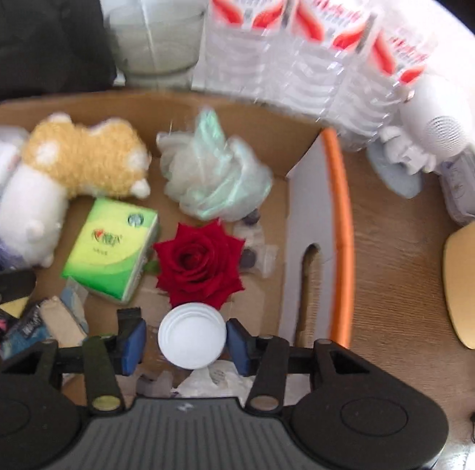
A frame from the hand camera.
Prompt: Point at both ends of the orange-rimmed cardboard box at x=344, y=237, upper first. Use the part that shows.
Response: x=329, y=127 and x=341, y=347

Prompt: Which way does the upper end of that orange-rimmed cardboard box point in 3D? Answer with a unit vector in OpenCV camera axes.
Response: x=0.12, y=-0.90, z=0.43

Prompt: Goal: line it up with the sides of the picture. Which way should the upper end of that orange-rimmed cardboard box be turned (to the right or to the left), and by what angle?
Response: turn it right by 3°

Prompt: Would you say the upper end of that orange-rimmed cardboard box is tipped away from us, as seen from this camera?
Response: yes

